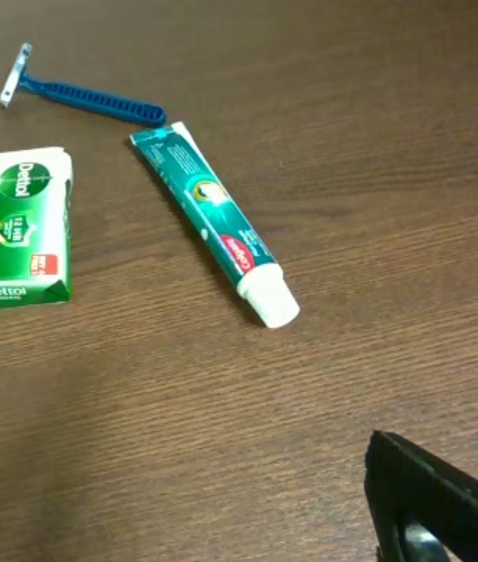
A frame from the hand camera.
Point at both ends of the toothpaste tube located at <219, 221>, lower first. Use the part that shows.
<287, 322> and <150, 122>
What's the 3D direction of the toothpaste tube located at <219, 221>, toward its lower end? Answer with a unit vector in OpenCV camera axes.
(0.46, 0.74, -0.49)
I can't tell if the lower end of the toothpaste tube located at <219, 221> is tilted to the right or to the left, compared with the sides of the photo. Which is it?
right
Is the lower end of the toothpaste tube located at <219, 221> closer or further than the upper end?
closer
